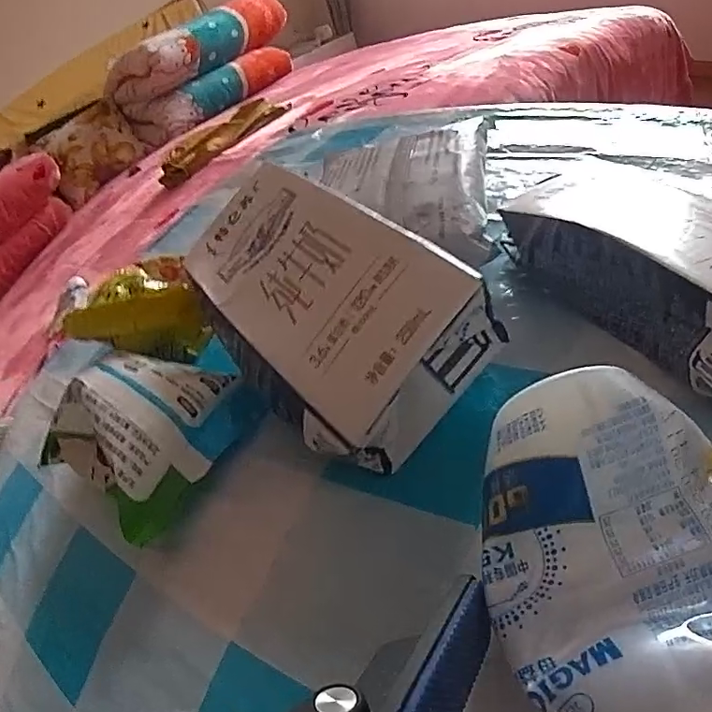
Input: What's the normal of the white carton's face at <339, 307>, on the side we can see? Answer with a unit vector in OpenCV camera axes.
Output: x=-0.53, y=-0.39, z=-0.75
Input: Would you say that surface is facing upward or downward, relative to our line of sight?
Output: Upward.
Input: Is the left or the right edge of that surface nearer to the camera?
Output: The right edge.
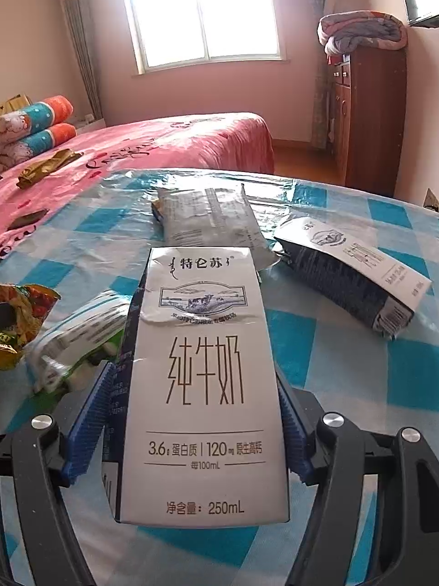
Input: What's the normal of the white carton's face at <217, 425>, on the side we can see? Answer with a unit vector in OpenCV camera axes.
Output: x=0.05, y=-0.66, z=-0.75
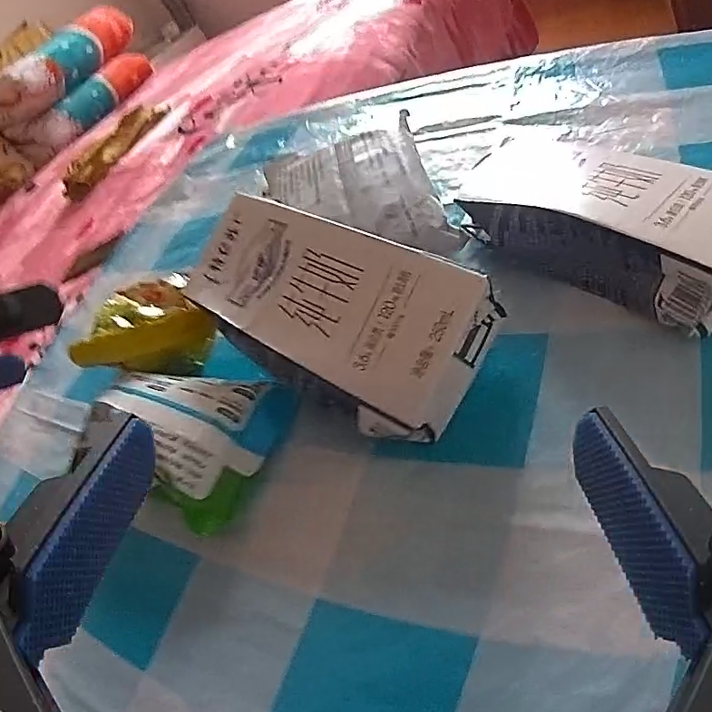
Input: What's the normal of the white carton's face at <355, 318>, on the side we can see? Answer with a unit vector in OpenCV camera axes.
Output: x=-0.47, y=-0.22, z=-0.85
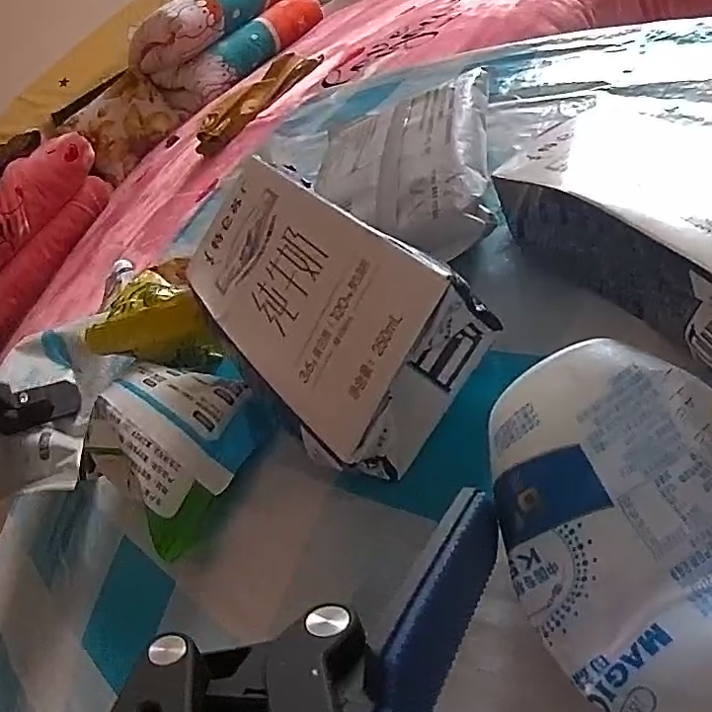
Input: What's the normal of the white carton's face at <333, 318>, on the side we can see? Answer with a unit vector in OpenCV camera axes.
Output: x=-0.67, y=-0.25, z=-0.70
